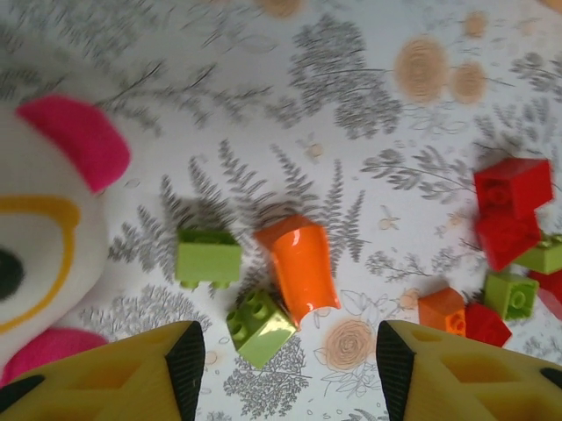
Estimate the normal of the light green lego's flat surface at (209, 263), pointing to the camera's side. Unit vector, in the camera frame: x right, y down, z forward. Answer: x=0.33, y=0.15, z=-0.93
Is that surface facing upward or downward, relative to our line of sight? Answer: downward
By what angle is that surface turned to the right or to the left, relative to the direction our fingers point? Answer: to the right by 21 deg
